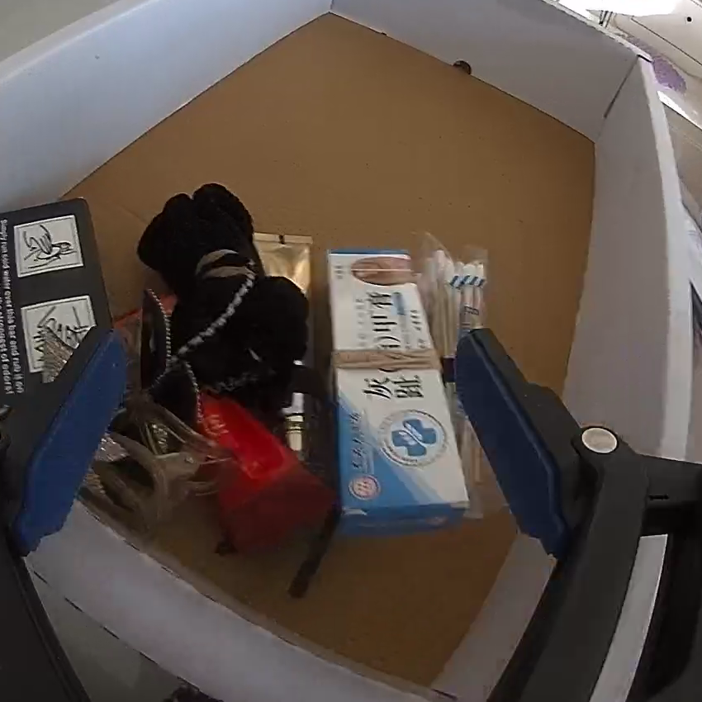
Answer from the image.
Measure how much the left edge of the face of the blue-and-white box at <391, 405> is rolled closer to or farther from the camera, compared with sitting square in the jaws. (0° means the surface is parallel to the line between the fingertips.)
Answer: closer by 3 deg
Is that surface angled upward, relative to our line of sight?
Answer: yep
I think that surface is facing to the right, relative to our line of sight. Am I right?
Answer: yep
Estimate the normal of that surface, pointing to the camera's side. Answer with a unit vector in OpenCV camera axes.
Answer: x=0.17, y=-0.50, z=-0.85
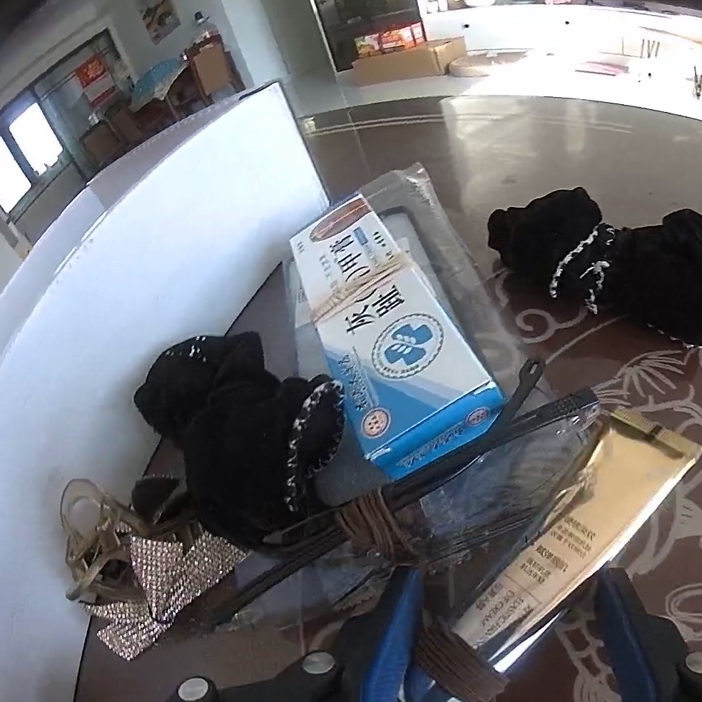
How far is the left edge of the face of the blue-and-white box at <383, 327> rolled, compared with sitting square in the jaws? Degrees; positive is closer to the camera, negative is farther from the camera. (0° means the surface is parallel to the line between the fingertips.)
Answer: -11
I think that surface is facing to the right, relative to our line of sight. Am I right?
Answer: nope
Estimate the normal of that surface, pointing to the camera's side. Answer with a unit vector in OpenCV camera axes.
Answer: x=-0.48, y=-0.57, z=-0.67
